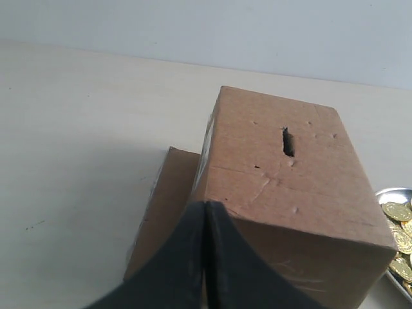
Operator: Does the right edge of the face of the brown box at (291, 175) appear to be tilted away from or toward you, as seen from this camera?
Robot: away
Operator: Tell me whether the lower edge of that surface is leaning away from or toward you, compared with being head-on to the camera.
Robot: toward
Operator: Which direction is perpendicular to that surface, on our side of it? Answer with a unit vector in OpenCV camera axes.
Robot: x=0.17, y=-0.77, z=-0.62
